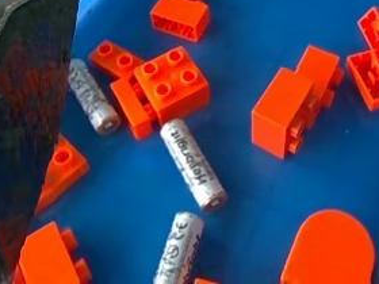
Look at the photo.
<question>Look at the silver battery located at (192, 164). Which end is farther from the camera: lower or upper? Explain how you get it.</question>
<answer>Ends: upper (168, 121); lower (218, 208)
Axis, lower to upper (right, down, forward): (-0.47, -0.76, 0.44)
Result: upper</answer>
